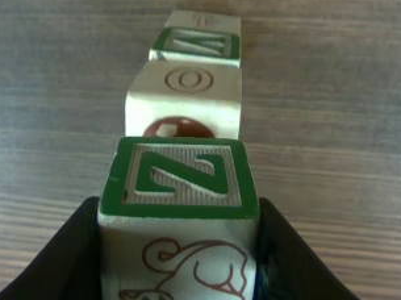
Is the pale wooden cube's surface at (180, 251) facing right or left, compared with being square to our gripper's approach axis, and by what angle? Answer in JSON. {"direction": "left", "degrees": 2}
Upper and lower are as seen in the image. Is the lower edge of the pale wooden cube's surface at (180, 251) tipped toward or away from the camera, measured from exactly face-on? Away
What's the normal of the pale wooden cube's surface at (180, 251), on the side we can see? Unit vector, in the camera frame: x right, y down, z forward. [0.01, 0.47, -0.88]
